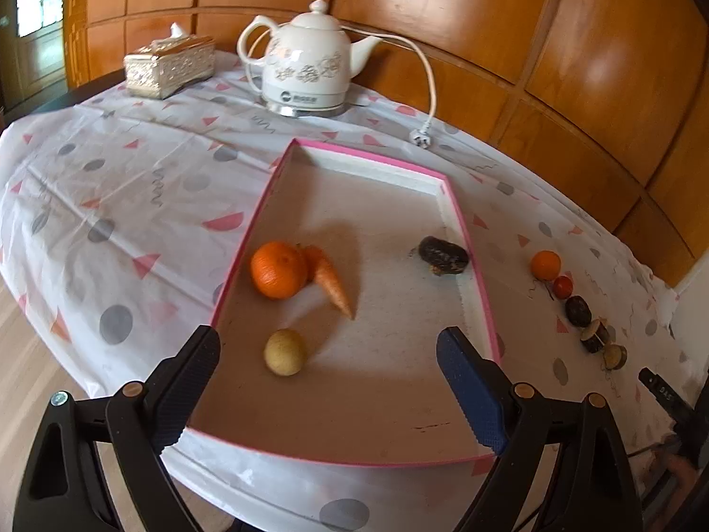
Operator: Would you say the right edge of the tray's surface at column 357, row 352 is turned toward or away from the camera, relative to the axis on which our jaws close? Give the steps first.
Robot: Normal (right, down, forward): (0.26, -0.61, -0.75)
Line between the fingertips: (0.99, 0.00, 0.11)
Result: away from the camera
